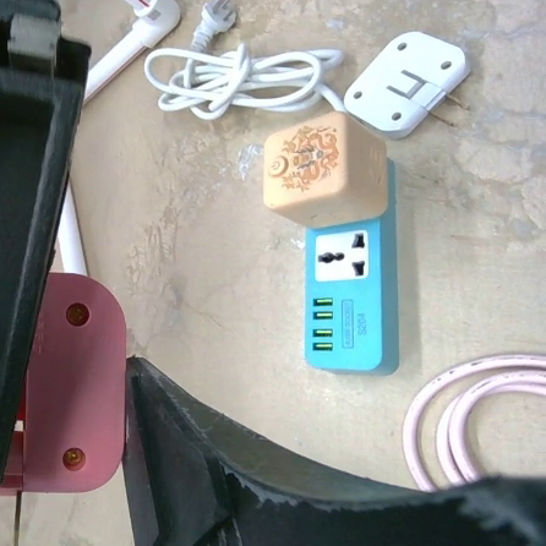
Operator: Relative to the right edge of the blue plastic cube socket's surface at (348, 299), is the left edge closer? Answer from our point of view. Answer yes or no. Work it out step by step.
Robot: Normal (right, down, forward): x=-0.45, y=-0.22, z=-0.87
Result: no
